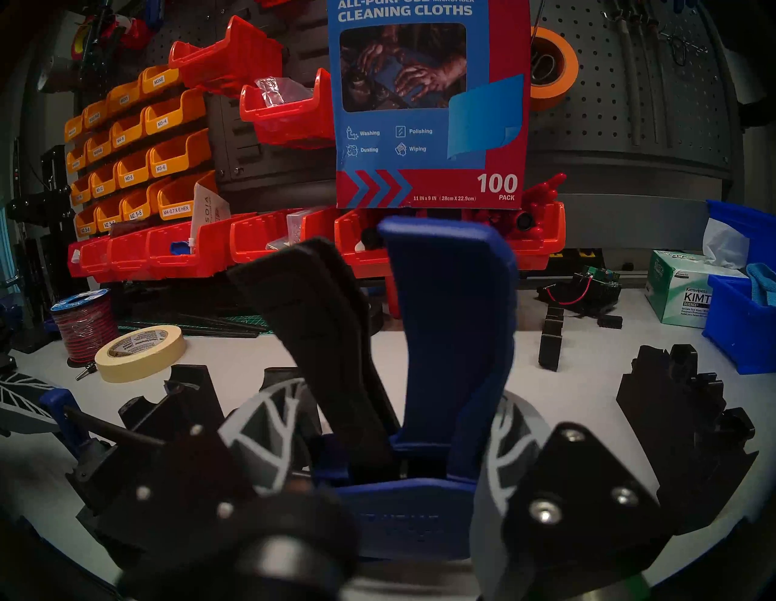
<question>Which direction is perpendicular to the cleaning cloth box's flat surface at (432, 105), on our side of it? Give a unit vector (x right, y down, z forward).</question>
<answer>x=-0.12, y=0.42, z=-0.90</answer>
